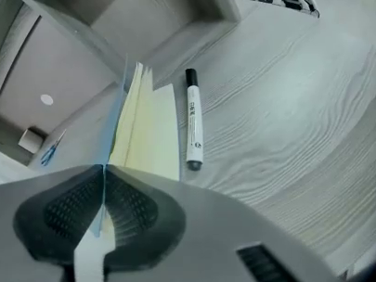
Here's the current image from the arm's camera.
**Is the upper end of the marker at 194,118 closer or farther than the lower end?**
Farther.

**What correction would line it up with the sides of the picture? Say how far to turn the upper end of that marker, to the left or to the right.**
Turn it 2° right.

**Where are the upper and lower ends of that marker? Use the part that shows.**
190,68 and 193,171

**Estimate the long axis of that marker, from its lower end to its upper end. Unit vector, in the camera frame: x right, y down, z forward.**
(0.03, -0.93, 0.36)

